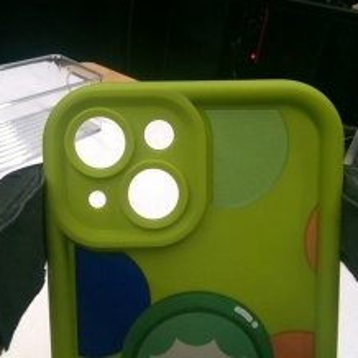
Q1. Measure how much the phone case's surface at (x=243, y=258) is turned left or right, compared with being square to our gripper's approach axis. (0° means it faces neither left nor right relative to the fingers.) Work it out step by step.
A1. Normal (right, down, forward): (0.05, 0.11, -0.99)
Fingers: (-0.06, -0.36, 0.93)
Result: 1° left

